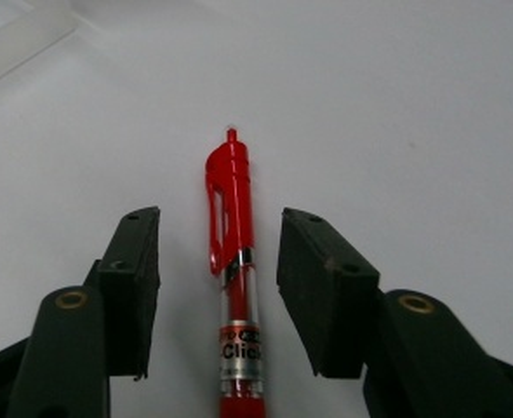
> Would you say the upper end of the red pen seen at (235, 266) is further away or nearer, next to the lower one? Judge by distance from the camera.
Further away.
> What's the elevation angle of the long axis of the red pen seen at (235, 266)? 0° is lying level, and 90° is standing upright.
1 deg.
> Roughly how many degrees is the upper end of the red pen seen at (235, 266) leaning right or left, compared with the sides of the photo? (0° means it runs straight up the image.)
Left by 4 deg.
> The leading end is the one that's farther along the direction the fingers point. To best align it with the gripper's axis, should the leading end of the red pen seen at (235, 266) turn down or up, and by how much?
Turn it down by 43 deg.
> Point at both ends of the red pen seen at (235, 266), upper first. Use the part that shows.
(224, 130) and (246, 417)
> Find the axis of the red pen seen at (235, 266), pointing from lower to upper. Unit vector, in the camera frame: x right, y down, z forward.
(-0.10, -0.86, 0.49)
